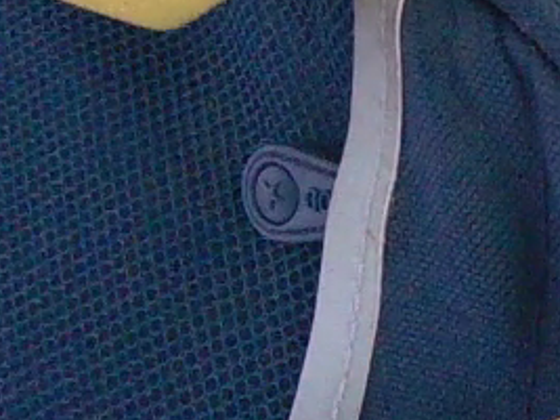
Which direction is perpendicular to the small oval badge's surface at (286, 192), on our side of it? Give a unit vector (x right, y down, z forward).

(-0.61, -0.12, -0.78)

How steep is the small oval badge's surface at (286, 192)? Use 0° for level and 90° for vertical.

12 deg.

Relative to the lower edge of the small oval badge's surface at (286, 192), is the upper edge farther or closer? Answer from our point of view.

Farther.

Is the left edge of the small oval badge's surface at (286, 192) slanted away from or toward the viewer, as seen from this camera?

Away.

